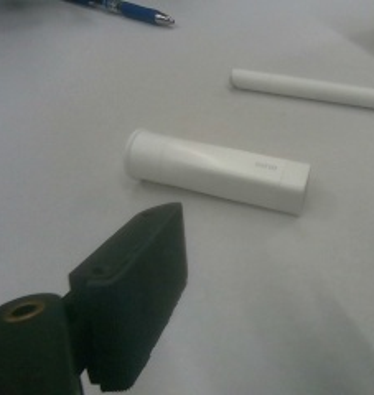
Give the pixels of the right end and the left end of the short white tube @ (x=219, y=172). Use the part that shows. (x=305, y=190) and (x=125, y=153)
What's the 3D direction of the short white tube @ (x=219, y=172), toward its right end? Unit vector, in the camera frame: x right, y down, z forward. x=0.91, y=0.21, z=-0.35
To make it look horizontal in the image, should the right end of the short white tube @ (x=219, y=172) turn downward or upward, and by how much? Turn it 12 deg upward.
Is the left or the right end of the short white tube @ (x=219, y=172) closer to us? The right end.
